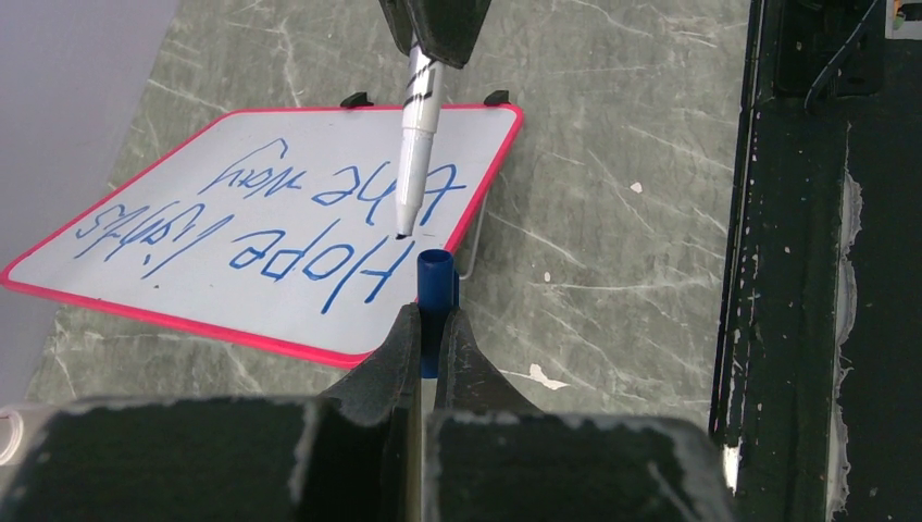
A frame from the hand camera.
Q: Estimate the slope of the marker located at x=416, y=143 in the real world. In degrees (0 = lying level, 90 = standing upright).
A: 25°
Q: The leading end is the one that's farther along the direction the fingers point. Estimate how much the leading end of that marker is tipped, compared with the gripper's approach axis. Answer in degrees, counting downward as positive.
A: -53
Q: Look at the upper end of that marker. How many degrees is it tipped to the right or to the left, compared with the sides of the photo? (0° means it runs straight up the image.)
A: 7° right
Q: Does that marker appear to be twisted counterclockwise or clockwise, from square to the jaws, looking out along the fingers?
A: CW
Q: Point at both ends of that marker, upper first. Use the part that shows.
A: x=430, y=39 and x=404, y=239
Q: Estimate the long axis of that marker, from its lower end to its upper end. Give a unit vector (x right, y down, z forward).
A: (0.15, -0.96, -0.23)
